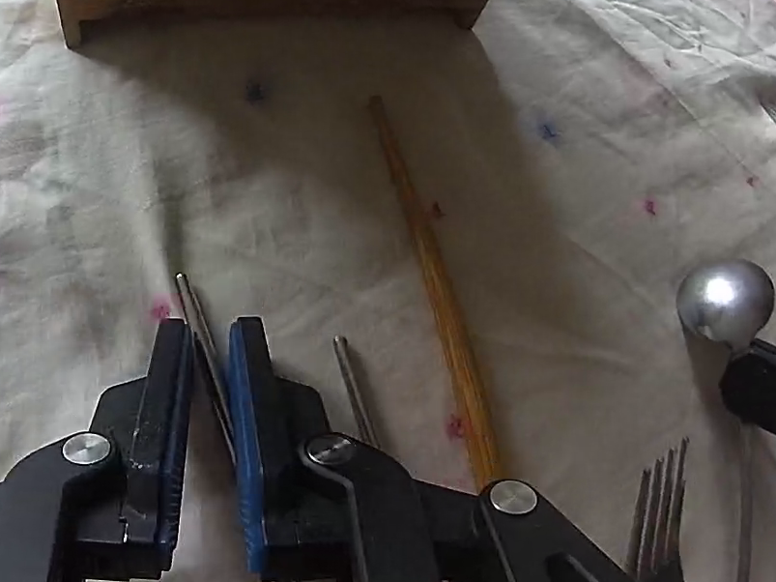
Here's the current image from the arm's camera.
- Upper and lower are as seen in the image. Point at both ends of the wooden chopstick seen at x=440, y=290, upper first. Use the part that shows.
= x=372, y=97 and x=491, y=485
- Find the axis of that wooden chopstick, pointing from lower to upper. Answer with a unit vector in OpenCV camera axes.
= [-0.27, -0.92, 0.29]
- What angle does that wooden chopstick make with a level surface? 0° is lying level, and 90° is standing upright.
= 1°
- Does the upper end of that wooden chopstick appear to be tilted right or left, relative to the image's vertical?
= left
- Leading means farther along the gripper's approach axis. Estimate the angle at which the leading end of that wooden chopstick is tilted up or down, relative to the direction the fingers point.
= up by 44°
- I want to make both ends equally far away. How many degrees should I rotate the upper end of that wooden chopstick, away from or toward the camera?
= turn it toward the camera by 17°
